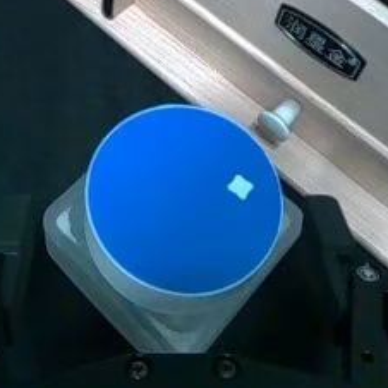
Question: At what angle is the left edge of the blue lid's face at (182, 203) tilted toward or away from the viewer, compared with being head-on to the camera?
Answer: 6° toward

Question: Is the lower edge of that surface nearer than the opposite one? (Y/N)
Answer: Y

